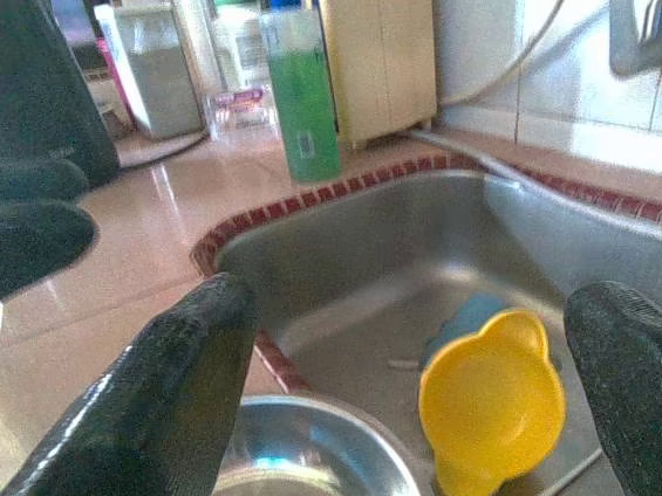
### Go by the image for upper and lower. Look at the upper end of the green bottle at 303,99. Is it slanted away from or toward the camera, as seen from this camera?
Toward the camera.

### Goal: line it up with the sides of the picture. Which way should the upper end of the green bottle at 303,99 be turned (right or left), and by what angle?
Turn it right by 9 deg.

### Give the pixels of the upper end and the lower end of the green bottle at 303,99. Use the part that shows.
289,9 and 316,180

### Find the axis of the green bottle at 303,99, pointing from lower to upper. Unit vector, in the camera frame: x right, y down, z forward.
[-0.13, -0.89, -0.44]

